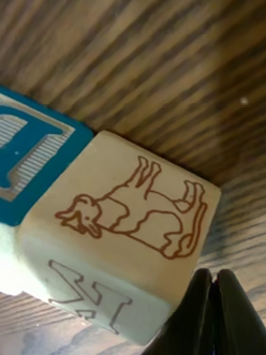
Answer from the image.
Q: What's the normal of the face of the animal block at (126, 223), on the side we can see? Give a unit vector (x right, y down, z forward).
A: (0.14, -0.53, -0.84)
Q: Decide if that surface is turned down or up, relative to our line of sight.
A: Up.
